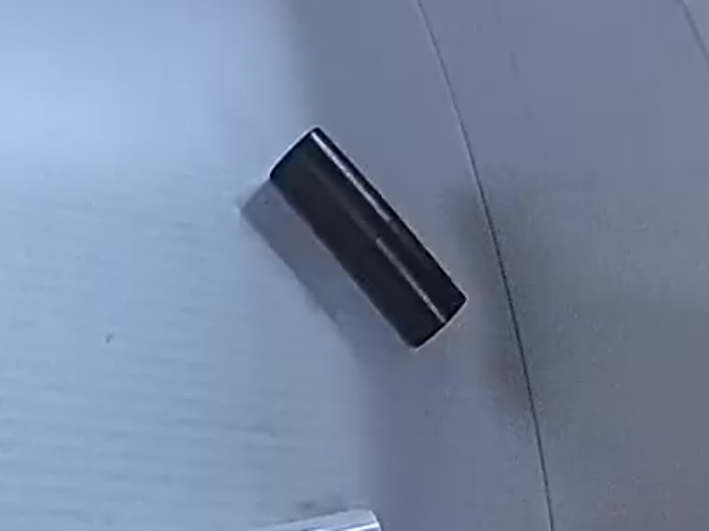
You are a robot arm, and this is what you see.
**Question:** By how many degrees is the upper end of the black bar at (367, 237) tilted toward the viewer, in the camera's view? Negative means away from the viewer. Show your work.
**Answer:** Ends: upper (291, 147); lower (440, 329)
Axis, lower to upper (right, down, forward): x=-0.65, y=-0.76, z=-0.04
Result: 2

